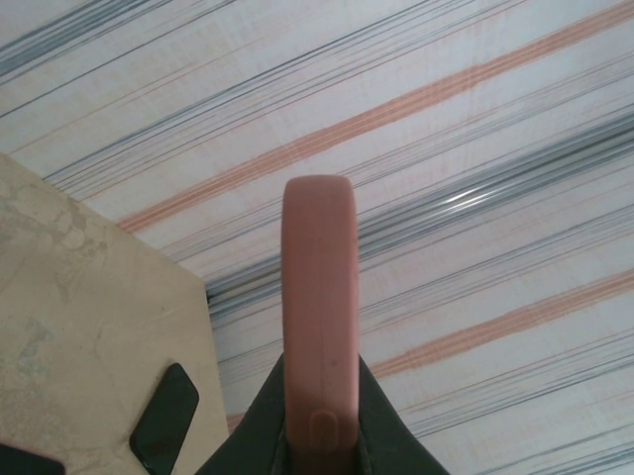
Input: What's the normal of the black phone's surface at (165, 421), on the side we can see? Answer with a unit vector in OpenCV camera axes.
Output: [0.90, -0.40, -0.14]
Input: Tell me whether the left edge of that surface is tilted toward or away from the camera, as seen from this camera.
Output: toward the camera
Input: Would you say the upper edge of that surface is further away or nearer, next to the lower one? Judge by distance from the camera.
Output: further away
